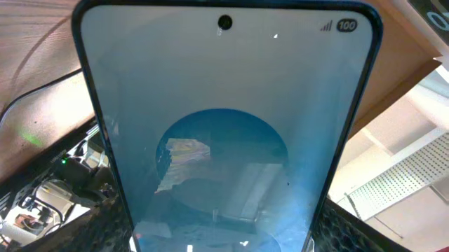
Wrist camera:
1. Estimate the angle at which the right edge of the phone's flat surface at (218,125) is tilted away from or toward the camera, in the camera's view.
3° toward the camera.
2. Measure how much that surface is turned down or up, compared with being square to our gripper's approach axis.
2° down.
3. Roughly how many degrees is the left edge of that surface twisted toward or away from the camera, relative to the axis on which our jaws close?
1° away from the camera.
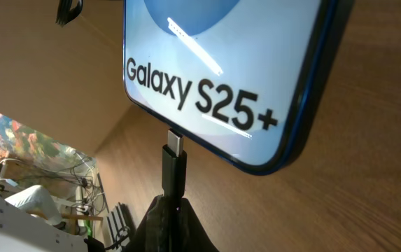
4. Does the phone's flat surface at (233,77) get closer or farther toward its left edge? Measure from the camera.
Farther.
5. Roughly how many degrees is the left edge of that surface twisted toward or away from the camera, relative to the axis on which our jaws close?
51° away from the camera.
